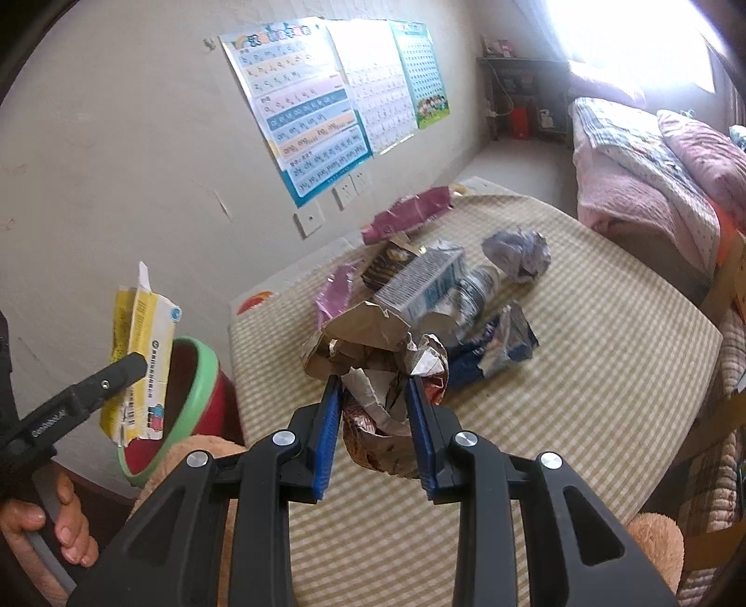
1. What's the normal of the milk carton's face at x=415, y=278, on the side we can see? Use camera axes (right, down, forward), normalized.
(-0.27, -0.66, -0.70)
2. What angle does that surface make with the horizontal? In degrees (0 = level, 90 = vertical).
1°.
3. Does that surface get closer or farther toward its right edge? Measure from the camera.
Closer.
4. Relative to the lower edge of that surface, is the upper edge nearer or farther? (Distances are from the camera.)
Farther.
